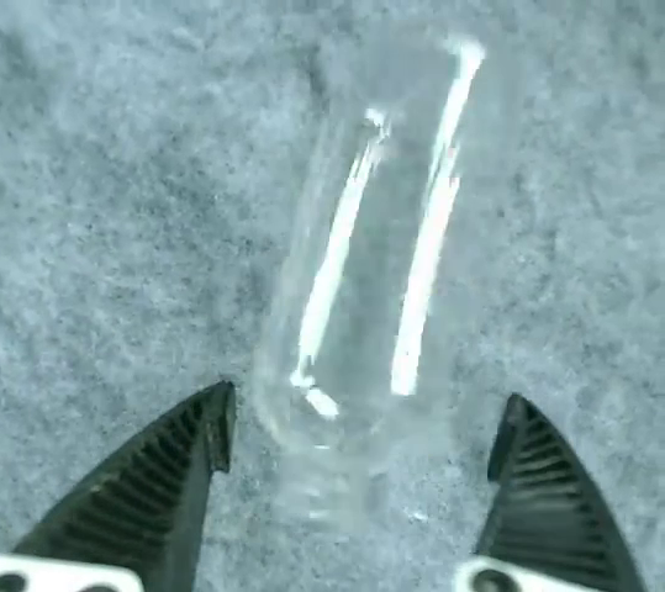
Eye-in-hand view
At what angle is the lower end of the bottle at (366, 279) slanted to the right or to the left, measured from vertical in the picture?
13 deg left
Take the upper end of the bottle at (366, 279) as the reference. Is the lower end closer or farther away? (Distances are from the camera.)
closer
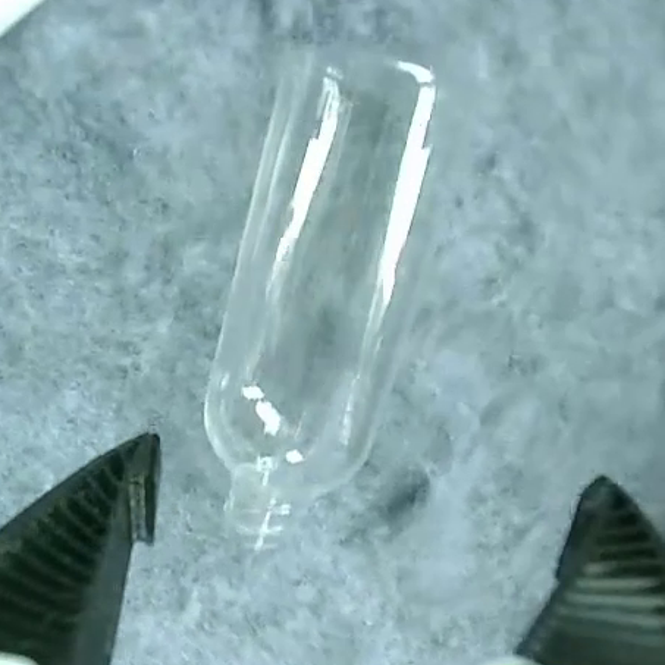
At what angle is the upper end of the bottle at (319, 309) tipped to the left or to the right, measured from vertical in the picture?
12 deg right
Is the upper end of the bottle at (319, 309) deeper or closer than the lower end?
closer
